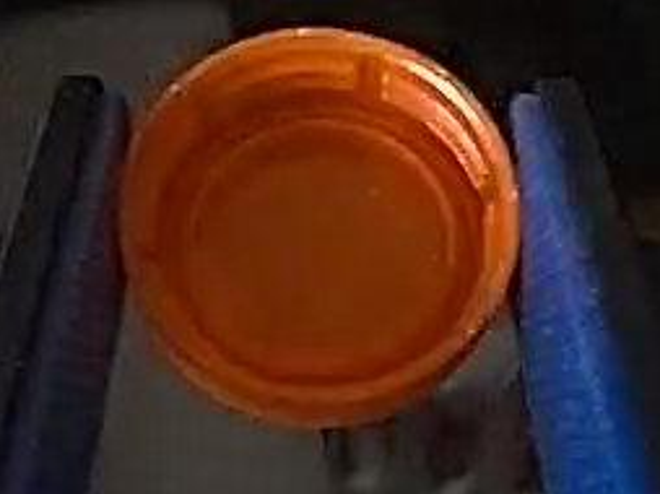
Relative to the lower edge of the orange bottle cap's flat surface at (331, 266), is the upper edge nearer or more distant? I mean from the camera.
more distant
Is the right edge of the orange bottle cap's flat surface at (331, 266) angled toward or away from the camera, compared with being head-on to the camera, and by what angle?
4 degrees away
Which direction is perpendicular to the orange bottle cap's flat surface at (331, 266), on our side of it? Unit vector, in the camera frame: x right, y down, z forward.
x=0.06, y=-0.29, z=-0.96
